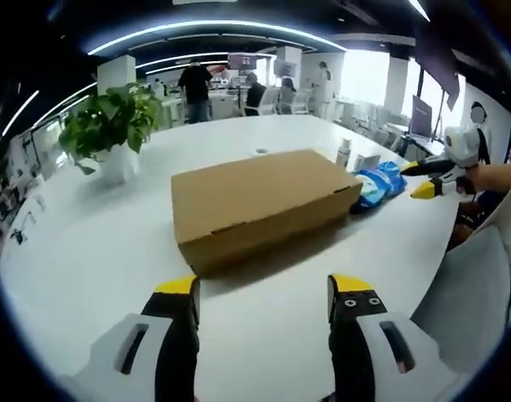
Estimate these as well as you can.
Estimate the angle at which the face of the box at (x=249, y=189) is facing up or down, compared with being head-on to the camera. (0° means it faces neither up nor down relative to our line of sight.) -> 55° up
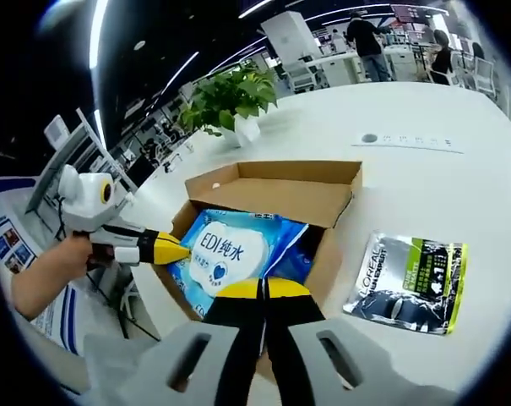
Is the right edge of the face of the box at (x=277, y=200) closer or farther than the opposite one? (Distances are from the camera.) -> closer
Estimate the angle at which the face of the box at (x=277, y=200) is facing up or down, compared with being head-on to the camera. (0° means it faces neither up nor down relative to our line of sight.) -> 70° up
